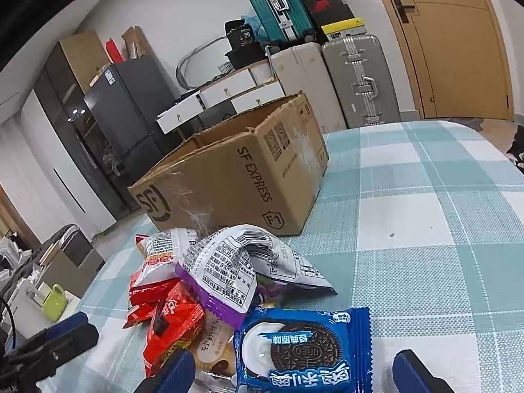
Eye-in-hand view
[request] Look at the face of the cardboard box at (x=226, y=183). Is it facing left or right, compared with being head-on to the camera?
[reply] left
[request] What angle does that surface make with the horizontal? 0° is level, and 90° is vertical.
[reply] 90°
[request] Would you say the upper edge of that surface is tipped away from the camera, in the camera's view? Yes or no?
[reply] no
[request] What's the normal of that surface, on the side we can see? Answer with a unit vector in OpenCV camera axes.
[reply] (-0.41, 0.55, -0.73)
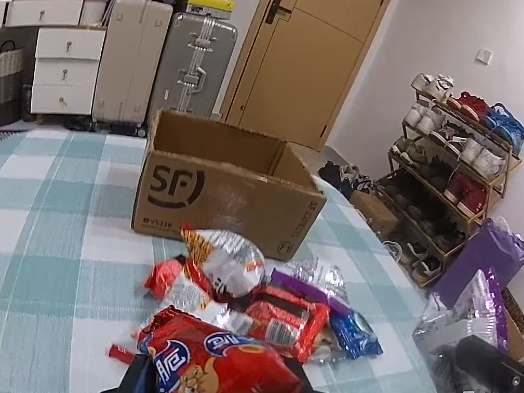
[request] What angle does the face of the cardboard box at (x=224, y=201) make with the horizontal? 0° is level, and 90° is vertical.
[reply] 89°
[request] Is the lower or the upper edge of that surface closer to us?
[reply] upper
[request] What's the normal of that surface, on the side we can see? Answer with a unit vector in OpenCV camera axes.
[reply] (0.17, 0.51, -0.84)
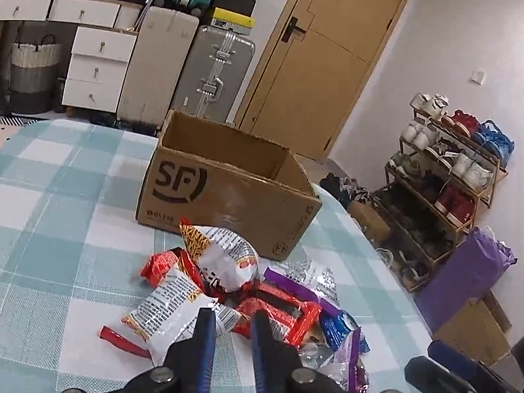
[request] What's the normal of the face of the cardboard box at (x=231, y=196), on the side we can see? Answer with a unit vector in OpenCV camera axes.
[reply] (0.13, 0.50, -0.86)
